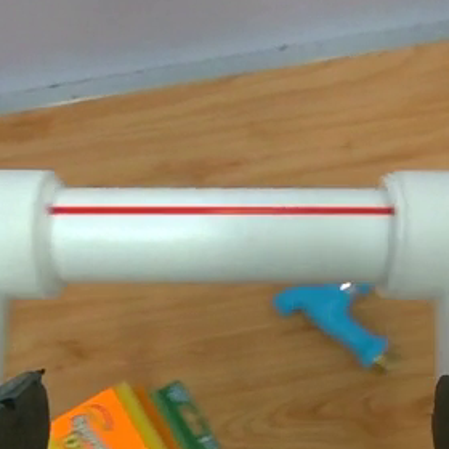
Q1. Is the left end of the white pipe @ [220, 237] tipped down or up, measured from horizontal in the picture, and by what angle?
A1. 0°.

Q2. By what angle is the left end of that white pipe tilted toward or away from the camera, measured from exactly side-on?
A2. 3° away from the camera.

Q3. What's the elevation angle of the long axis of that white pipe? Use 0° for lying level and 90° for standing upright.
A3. 1°.

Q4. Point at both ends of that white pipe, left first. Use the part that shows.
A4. [48, 237] and [389, 238]

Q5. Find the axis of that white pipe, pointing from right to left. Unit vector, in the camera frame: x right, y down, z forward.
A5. x=-1.00, y=0.00, z=0.05

